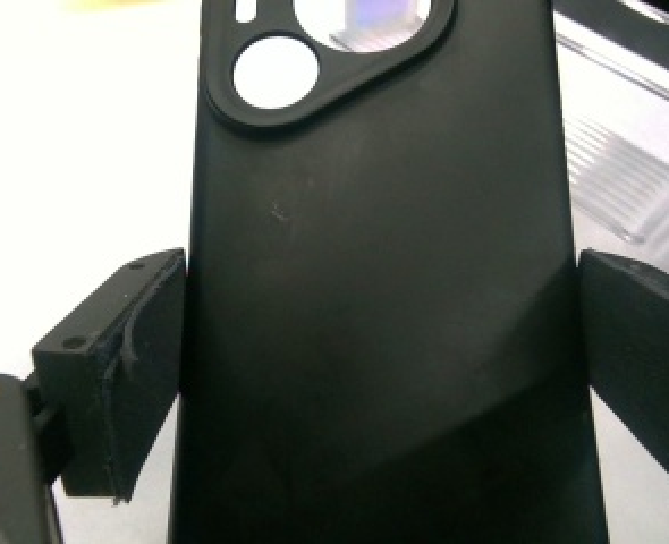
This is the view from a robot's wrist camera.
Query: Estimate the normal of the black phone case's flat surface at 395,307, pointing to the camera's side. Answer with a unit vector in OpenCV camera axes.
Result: x=-0.03, y=-0.20, z=-0.98
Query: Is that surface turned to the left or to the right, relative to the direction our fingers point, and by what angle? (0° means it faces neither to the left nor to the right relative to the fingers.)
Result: to the left by 3°
